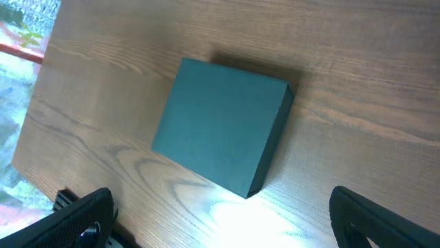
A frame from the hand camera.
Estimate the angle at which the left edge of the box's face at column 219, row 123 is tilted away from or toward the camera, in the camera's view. away from the camera by 26 degrees
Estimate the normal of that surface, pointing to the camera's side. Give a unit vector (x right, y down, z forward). [-0.43, -0.12, -0.90]
